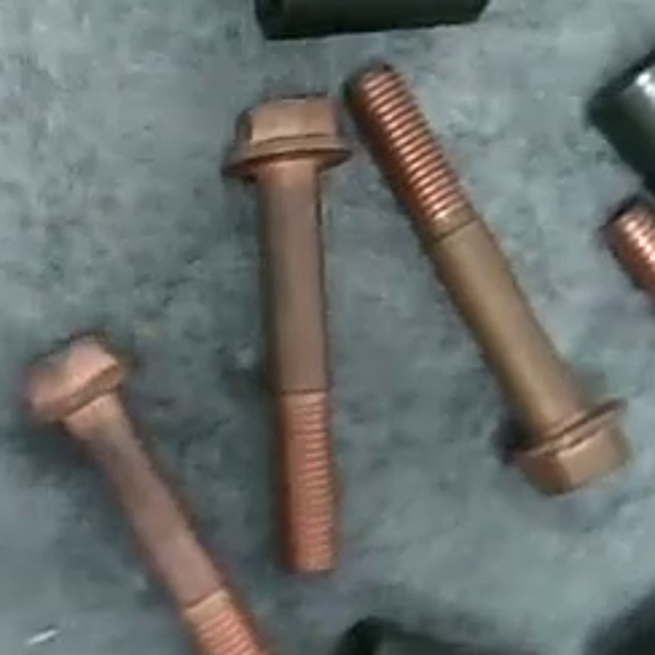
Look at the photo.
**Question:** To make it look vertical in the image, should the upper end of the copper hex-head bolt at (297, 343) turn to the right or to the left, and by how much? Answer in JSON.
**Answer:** {"turn": "right", "degrees": 4}

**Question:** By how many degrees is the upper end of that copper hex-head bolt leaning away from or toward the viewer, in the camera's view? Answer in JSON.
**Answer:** {"direction": "away", "degrees": 3}

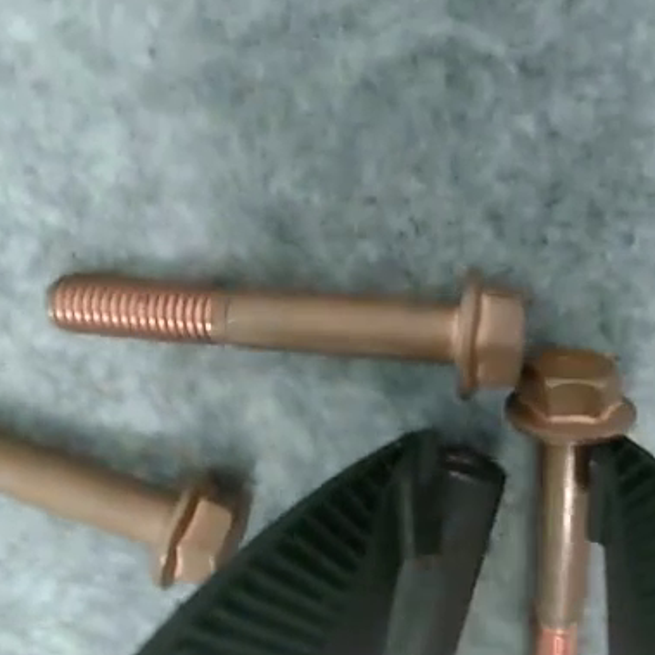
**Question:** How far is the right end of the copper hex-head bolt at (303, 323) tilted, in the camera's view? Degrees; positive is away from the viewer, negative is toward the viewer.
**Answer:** -19

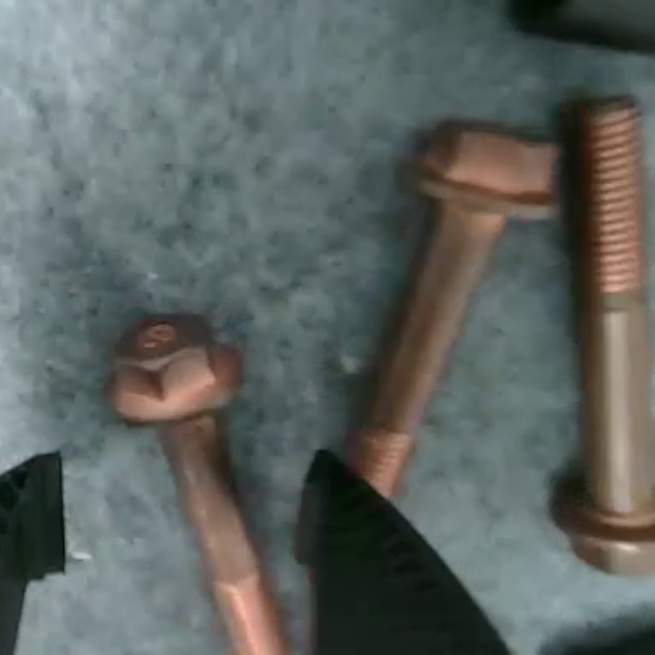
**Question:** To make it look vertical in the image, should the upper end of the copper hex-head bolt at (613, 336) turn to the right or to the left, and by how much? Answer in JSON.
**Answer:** {"turn": "right", "degrees": 1}

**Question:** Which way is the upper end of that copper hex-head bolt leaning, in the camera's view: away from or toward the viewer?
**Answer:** Toward.

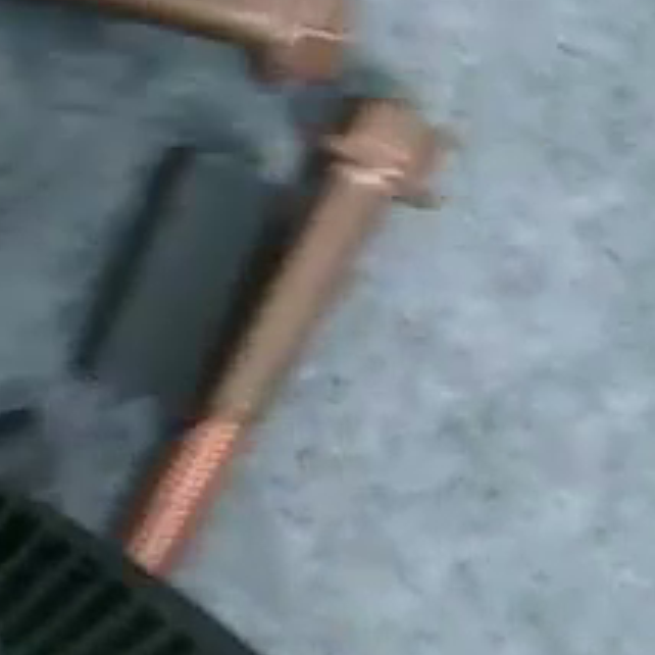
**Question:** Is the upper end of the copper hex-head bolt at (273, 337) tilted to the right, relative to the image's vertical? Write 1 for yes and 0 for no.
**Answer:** 1

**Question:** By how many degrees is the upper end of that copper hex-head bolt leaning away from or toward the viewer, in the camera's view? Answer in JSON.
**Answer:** {"direction": "none", "degrees": 0}

